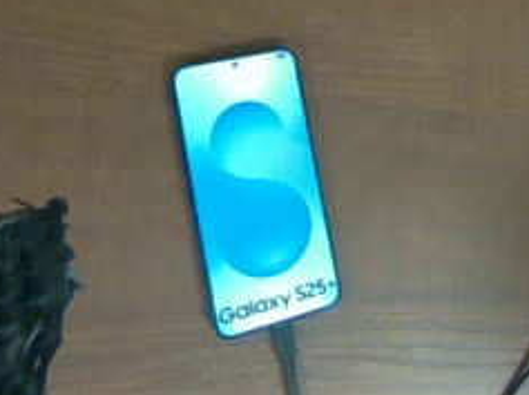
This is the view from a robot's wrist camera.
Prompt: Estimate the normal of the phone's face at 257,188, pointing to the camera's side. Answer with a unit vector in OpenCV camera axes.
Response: x=0.16, y=0.09, z=-0.98

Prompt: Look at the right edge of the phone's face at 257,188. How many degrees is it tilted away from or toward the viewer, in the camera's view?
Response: 9° away

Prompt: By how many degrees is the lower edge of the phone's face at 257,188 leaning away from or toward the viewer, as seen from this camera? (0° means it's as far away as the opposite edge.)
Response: 4° away

